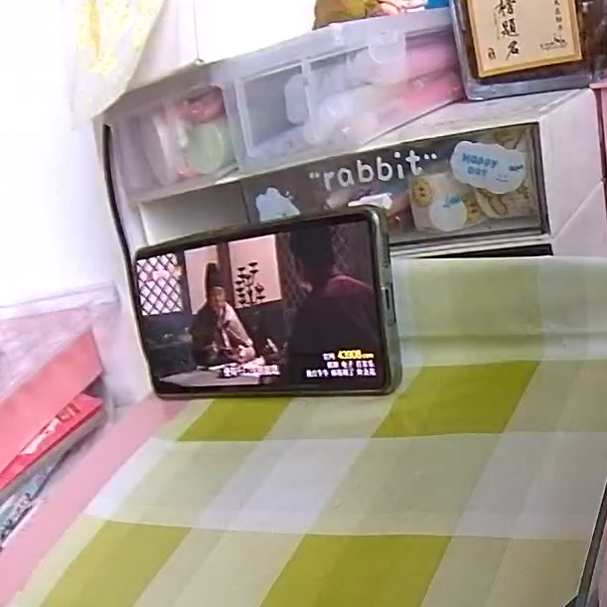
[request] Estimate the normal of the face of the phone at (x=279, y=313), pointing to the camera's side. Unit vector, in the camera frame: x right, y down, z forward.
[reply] x=-0.61, y=0.17, z=-0.78
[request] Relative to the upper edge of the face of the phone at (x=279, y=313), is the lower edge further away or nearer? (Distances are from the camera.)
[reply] further away
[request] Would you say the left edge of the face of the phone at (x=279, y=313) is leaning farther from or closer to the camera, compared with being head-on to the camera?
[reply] farther
